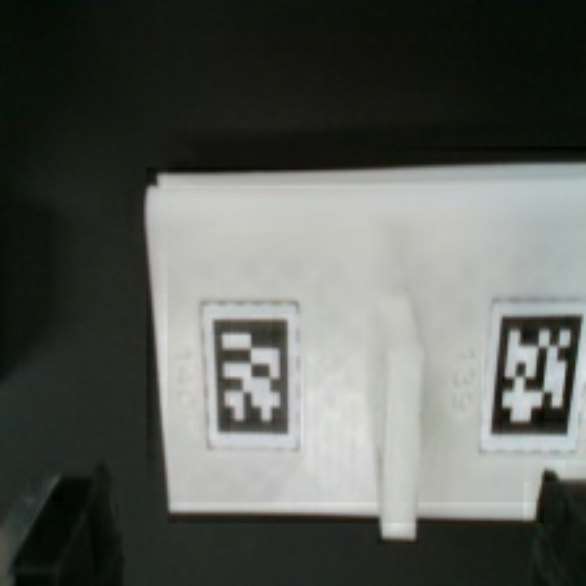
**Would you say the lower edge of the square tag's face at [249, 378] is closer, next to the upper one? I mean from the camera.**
nope

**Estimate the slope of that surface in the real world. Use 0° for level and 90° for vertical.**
2°

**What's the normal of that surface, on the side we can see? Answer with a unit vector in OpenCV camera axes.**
[-0.06, 0.34, -0.94]

